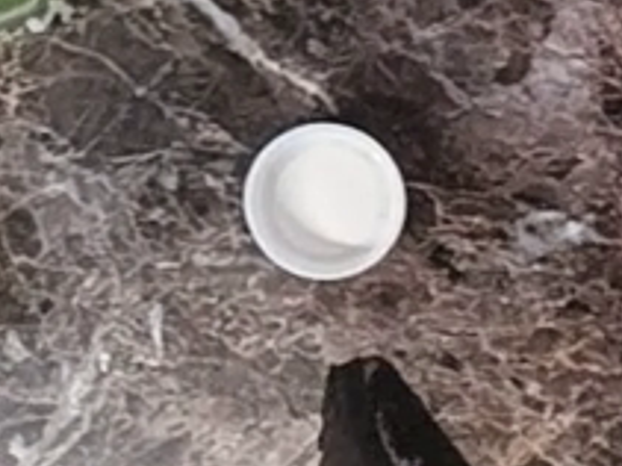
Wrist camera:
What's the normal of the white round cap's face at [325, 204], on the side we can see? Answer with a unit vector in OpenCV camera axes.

(-0.17, 0.07, -0.98)

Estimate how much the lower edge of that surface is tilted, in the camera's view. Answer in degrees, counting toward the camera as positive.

-2

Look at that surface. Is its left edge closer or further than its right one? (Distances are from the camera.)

further

